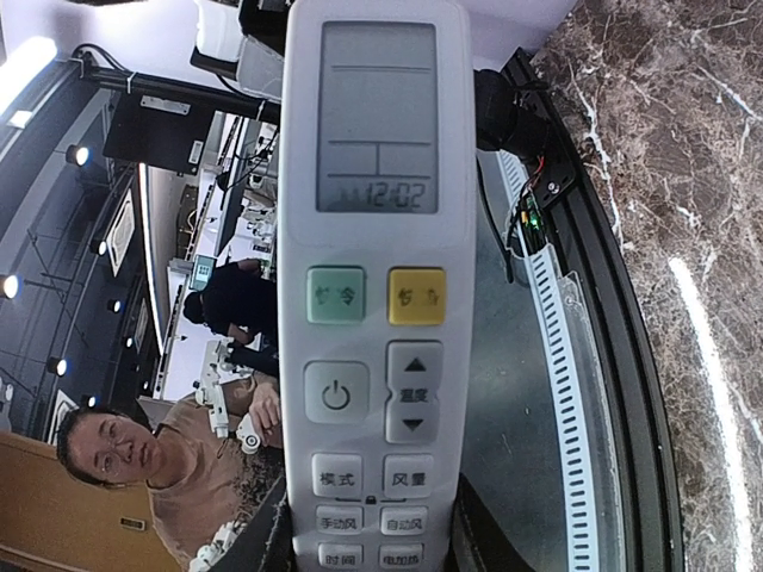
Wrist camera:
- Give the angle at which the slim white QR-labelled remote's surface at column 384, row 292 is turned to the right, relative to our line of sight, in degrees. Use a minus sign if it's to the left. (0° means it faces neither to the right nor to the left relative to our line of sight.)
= 2
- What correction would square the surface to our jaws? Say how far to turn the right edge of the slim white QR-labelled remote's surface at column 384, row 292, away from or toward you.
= Turn it 1° toward me.
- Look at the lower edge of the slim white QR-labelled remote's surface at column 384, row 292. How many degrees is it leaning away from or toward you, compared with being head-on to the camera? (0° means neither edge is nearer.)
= 6° away.
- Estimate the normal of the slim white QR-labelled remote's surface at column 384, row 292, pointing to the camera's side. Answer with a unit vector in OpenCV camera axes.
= [0.03, 0.09, -1.00]
